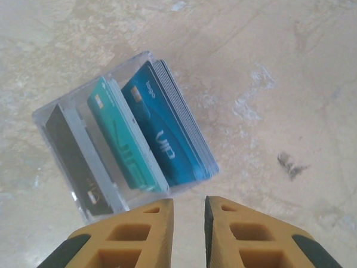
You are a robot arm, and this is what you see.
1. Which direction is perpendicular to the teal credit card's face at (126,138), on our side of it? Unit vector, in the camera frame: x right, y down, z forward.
(-0.65, 0.34, -0.68)
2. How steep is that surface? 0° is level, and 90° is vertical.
50 degrees
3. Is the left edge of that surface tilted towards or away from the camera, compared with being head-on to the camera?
away
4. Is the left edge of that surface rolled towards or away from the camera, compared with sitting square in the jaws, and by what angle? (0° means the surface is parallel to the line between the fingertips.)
away by 37 degrees
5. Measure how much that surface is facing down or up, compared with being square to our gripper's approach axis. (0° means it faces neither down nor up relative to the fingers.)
up by 4 degrees
